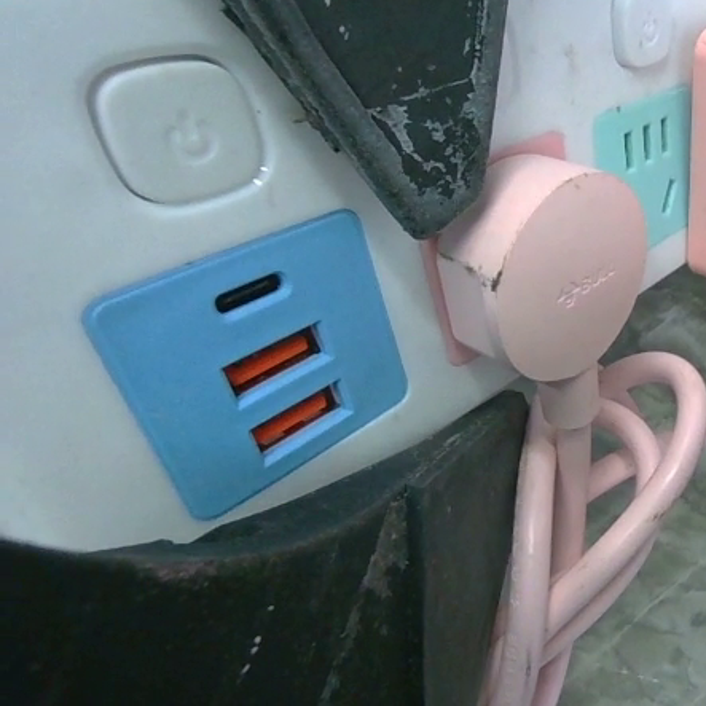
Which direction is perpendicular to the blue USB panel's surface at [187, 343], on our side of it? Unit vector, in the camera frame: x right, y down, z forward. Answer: x=0.52, y=0.34, z=-0.79
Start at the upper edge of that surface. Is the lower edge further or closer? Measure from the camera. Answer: further
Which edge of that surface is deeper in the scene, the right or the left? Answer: the right edge
